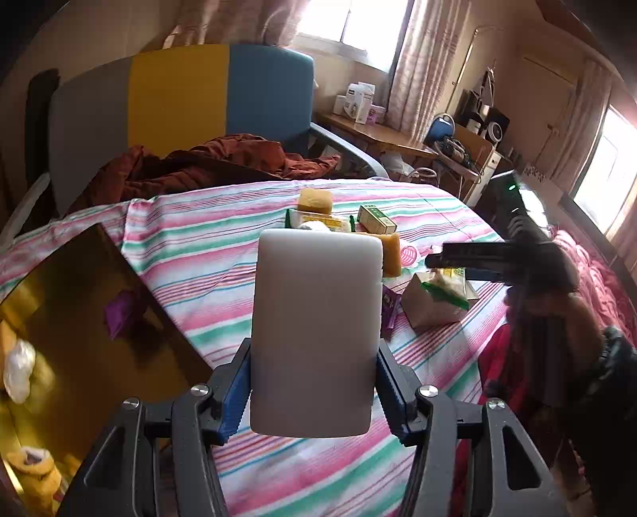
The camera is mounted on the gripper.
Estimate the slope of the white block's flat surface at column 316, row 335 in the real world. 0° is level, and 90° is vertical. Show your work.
Normal (right, down, forward): [0.06, -0.25, -0.97]
Up: [0.21, -0.73, -0.65]
Result: 34°.

